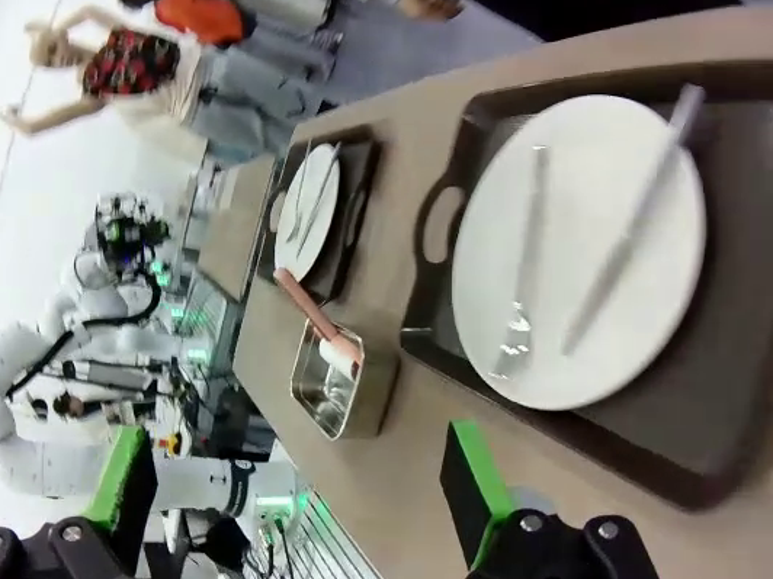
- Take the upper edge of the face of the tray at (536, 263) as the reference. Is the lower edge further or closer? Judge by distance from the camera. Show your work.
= Normal (right, down, forward): (-0.80, -0.19, -0.56)
Result: closer
